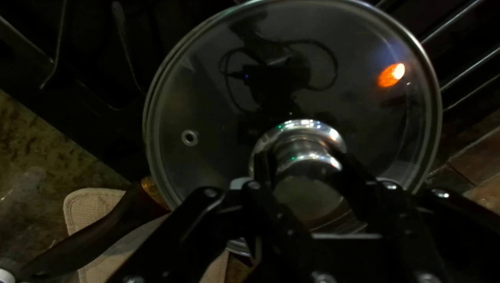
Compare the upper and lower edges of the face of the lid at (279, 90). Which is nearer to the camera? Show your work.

Normal (right, down, forward): [0.06, 0.39, -0.92]
Result: The upper edge

